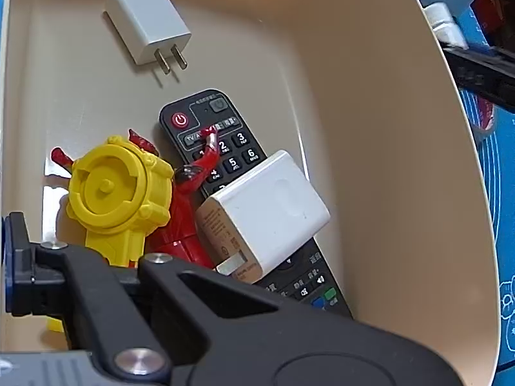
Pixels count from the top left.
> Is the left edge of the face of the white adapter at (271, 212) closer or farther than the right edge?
closer
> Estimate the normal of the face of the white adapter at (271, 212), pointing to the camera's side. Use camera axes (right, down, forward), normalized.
x=0.43, y=-0.40, z=-0.81
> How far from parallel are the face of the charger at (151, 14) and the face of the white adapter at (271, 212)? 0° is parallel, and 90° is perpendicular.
6 degrees
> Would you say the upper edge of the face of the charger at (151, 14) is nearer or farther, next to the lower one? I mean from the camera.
farther
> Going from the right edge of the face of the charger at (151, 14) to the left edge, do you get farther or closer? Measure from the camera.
closer
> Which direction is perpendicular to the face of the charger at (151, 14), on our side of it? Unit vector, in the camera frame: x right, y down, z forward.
x=0.49, y=-0.31, z=-0.82
